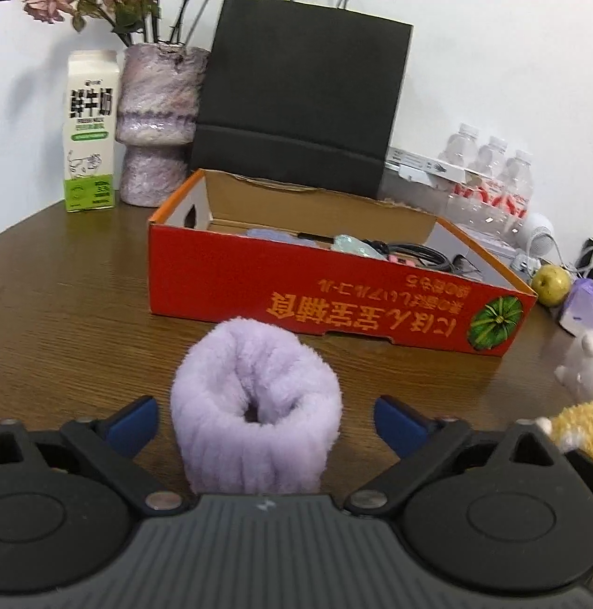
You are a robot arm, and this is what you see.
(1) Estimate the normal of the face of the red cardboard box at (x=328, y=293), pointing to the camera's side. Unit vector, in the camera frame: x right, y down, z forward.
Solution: (0.08, 0.55, -0.83)
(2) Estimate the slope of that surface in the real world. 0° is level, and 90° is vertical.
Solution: 88°
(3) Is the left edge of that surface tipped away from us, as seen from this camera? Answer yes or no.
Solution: no
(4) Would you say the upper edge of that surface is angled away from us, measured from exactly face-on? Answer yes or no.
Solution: no
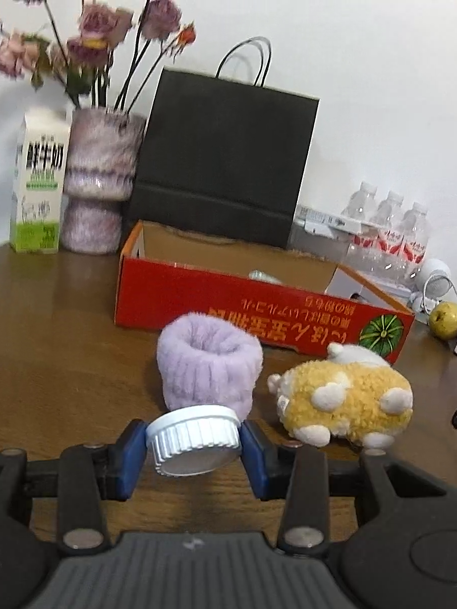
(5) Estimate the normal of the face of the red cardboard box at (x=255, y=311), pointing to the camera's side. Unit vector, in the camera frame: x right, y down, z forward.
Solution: (0.14, 0.39, -0.91)
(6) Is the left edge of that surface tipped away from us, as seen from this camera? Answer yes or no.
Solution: no
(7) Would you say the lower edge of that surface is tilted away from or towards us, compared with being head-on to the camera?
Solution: away from us
